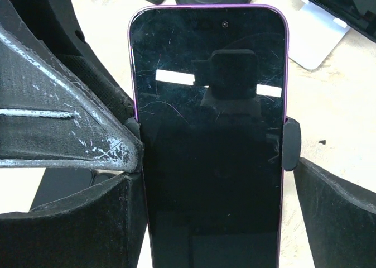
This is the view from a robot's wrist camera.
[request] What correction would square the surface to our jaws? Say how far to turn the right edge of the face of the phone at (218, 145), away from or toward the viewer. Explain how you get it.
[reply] Normal (right, down, forward): (-0.15, 0.21, -0.97)
Line between the fingertips: (0.99, 0.00, -0.16)
Result: Turn it toward the viewer by 1°
